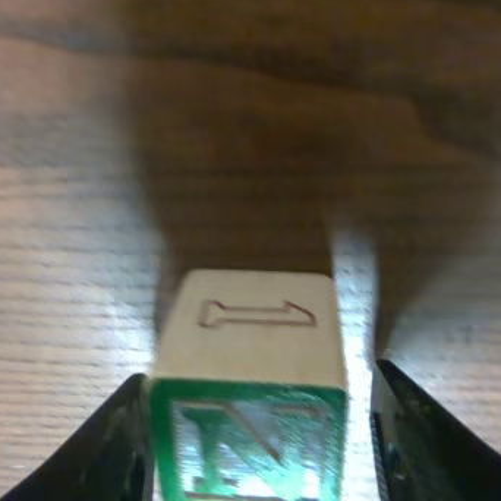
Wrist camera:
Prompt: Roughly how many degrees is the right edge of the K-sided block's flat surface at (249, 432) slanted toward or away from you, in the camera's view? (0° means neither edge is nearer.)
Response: 5 deg toward.

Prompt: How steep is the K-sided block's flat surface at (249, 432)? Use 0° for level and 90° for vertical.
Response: 7 deg.

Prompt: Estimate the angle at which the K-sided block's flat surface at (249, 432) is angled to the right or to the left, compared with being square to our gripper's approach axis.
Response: 3 deg left.

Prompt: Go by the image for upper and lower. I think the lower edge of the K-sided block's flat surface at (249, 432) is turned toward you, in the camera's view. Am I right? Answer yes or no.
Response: No.

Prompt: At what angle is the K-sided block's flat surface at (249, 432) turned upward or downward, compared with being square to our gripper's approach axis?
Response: 6 deg up.

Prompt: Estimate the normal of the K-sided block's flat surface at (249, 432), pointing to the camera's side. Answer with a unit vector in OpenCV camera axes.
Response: [-0.07, 0.35, -0.93]

